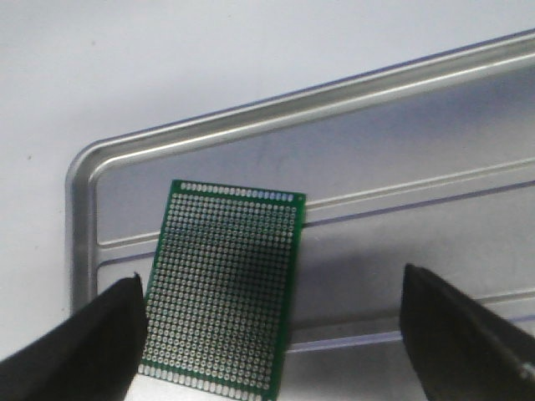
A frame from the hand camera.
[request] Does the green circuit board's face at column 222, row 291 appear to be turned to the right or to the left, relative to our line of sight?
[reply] left
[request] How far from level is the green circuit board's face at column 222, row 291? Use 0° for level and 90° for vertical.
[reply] 0°
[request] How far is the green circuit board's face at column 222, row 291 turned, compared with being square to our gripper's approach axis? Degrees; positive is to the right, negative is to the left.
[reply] -15
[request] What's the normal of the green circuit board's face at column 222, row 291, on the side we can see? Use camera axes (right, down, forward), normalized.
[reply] (-0.23, -0.26, -0.94)
